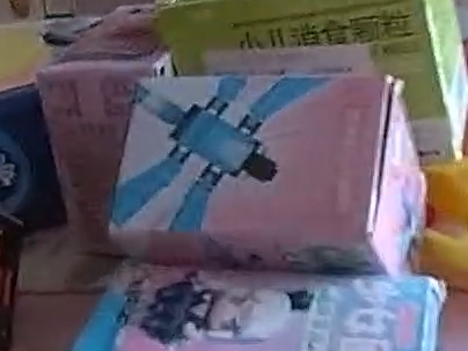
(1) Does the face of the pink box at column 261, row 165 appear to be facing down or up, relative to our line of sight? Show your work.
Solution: Normal (right, down, forward): (-0.30, -0.38, -0.88)
Result: Up
